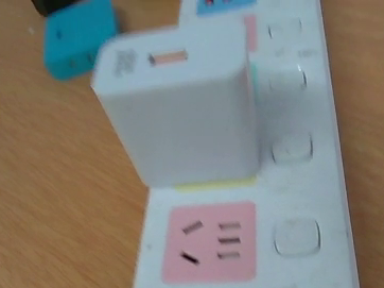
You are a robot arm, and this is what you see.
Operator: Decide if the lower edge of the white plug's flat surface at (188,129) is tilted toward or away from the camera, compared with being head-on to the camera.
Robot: away from the camera
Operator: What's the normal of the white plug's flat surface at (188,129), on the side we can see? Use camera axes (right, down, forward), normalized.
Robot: [-0.06, 0.75, -0.66]
